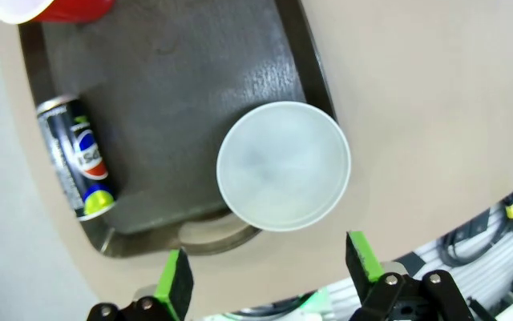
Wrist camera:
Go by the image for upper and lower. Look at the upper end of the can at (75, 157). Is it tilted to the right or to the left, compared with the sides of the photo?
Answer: Left.
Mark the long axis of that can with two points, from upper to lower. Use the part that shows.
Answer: (55, 97) and (100, 214)
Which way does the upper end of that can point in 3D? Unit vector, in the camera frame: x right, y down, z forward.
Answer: x=-0.31, y=-0.91, z=-0.26
